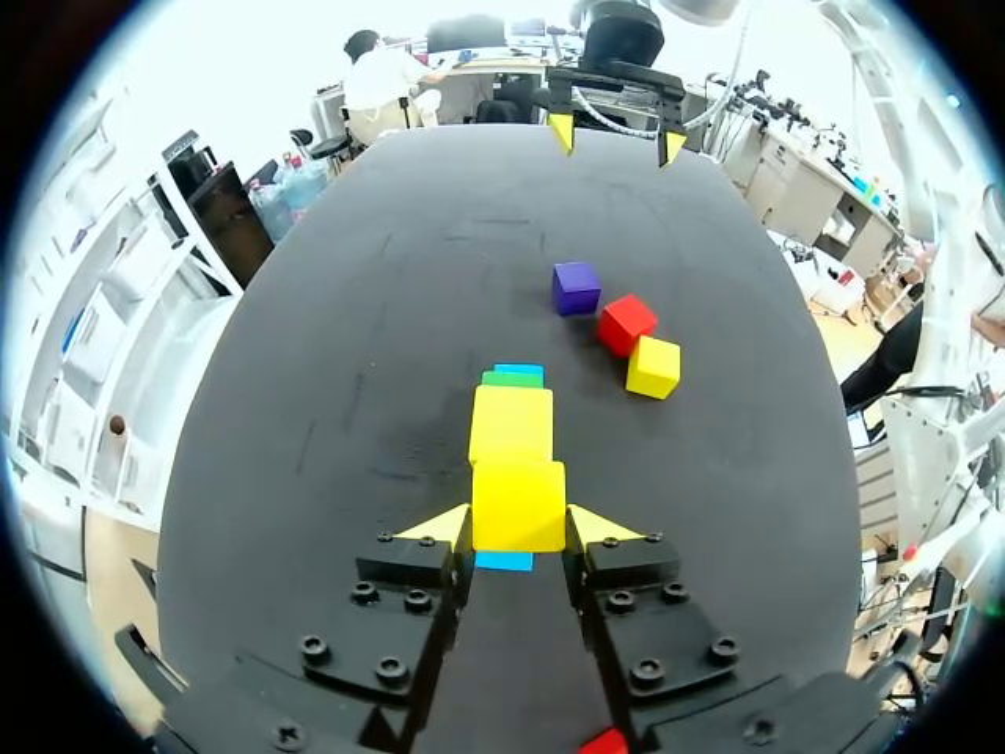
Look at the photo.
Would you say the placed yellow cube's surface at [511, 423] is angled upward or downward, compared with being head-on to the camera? Up
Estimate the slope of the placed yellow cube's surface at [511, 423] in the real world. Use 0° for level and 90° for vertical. 1 degree
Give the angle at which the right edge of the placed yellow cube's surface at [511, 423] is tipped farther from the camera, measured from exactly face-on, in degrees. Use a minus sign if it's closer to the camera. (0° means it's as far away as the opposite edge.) 0
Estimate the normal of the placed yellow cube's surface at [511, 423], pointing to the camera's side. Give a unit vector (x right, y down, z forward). x=-0.03, y=-0.50, z=-0.87
